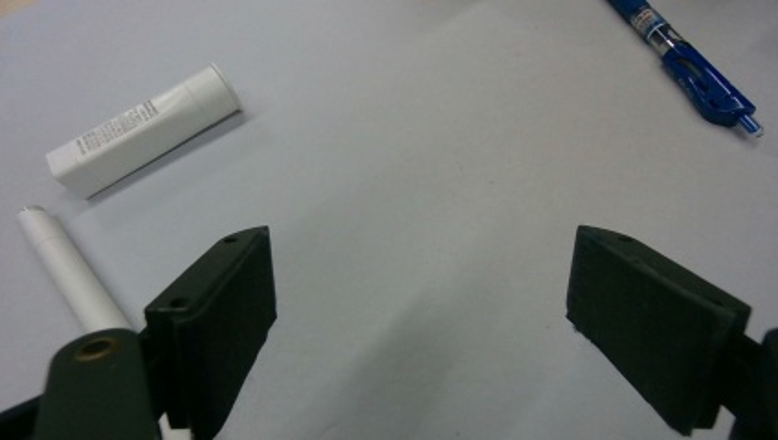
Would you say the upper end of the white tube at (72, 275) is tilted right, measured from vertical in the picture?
No
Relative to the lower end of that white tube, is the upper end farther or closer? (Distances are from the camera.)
Farther
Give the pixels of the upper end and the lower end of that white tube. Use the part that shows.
(26, 208) and (114, 336)
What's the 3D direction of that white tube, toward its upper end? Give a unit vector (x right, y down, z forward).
(-0.73, -0.57, 0.38)
